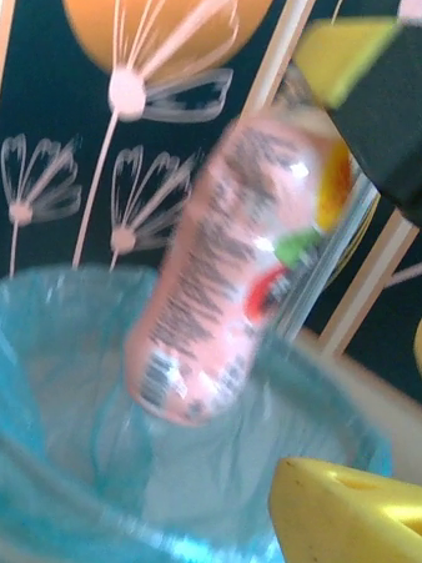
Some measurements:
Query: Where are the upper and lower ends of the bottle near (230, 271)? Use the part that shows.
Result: (309, 106) and (158, 416)
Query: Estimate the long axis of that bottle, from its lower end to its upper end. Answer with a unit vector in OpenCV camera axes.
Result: [0.38, -0.85, -0.37]
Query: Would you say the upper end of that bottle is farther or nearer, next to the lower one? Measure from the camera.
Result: nearer
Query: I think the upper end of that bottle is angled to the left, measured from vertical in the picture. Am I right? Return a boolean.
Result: false
